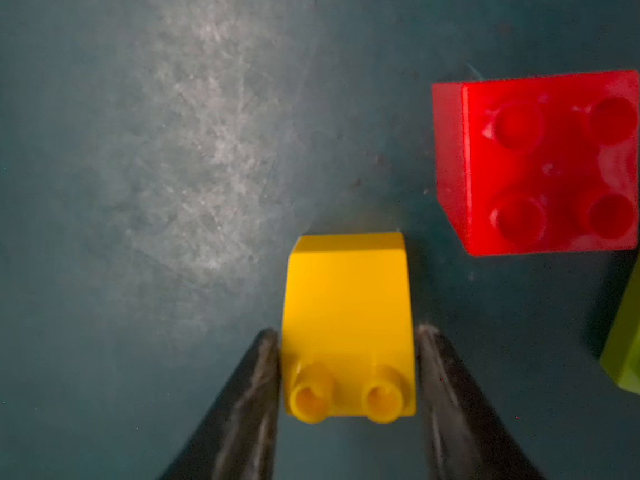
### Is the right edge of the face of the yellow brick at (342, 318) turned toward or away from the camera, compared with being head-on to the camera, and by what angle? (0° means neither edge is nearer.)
toward by 4 degrees

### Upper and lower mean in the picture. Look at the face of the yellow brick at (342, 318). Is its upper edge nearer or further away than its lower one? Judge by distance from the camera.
further away

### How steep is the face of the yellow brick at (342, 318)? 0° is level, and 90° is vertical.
45 degrees

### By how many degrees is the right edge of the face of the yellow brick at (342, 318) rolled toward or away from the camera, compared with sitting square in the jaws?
toward by 5 degrees

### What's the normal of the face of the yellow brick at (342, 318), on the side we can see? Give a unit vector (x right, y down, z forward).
(-0.11, -0.43, -0.90)

